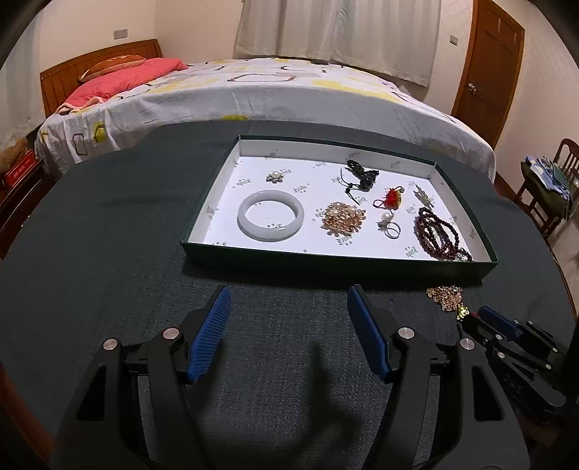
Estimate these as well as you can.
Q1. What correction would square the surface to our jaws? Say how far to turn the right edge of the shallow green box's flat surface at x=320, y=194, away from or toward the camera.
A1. Turn it 3° toward the camera.

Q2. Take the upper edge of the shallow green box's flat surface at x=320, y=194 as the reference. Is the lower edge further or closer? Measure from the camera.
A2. Closer.

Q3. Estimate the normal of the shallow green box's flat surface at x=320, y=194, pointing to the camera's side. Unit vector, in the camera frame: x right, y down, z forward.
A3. [0.06, -0.66, -0.75]

